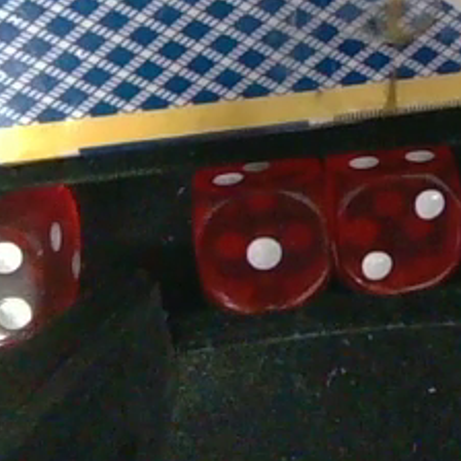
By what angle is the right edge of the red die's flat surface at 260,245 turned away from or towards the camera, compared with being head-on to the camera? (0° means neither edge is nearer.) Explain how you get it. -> Normal (right, down, forward): (-0.07, 0.33, -0.94)
Result: towards the camera by 2°
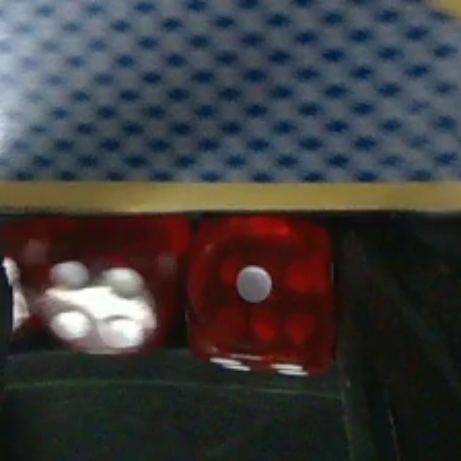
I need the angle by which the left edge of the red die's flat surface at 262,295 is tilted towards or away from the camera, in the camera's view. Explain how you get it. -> Normal (right, down, forward): (-0.06, 0.35, -0.94)
Result: away from the camera by 2°
